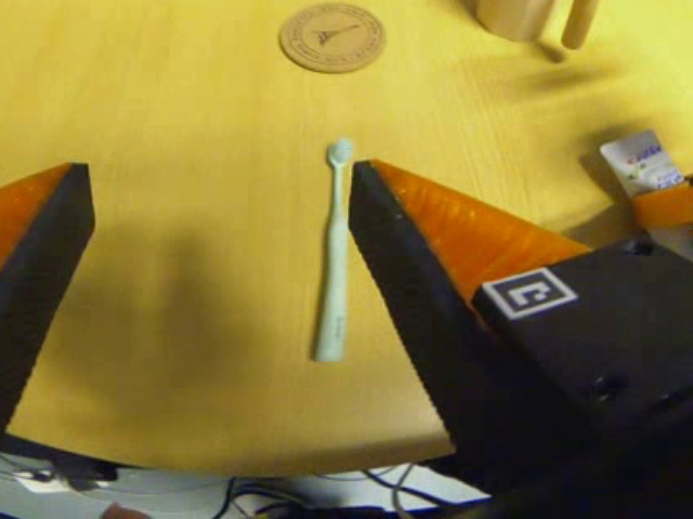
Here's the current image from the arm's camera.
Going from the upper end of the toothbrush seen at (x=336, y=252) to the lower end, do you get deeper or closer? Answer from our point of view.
Closer.

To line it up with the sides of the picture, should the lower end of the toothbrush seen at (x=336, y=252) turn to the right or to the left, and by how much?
Turn it 3 degrees right.

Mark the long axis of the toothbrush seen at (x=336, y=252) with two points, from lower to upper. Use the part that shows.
(x=326, y=362) and (x=340, y=138)

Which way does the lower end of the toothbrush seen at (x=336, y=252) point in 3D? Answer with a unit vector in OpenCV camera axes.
[-0.01, 0.93, -0.37]

